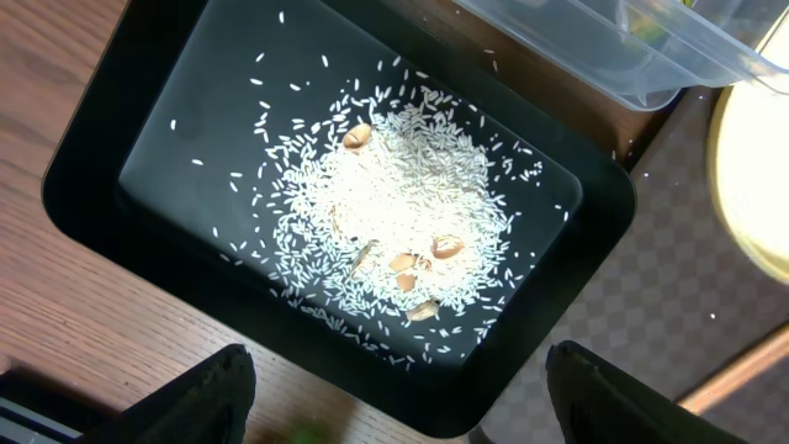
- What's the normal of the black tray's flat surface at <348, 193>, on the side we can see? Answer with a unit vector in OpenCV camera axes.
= x=0.00, y=0.20, z=-0.98
